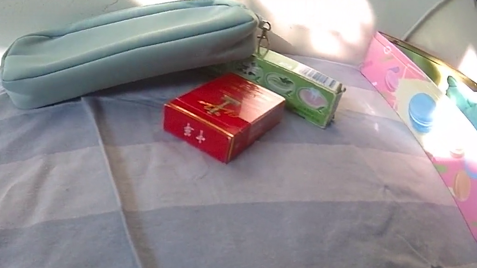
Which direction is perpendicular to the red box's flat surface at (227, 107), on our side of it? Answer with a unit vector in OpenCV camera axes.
(0.21, -0.80, -0.57)

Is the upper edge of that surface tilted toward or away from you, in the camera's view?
Away.

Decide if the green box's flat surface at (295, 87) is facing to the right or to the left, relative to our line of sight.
Left.

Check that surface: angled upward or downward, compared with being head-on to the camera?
Down.

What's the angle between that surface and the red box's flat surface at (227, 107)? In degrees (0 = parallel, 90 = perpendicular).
90°.

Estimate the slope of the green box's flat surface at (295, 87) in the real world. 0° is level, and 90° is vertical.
89°.

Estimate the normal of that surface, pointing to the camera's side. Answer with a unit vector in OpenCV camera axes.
(-0.43, 0.45, -0.78)

